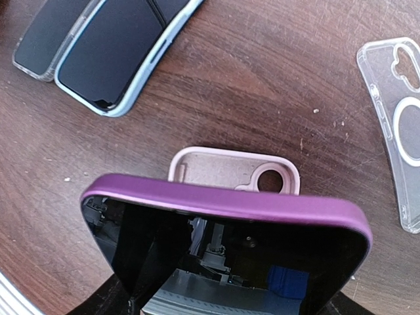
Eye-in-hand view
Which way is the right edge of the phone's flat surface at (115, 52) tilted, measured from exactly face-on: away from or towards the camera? towards
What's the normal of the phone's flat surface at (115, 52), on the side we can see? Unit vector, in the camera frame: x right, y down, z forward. [-0.09, -0.04, -1.00]
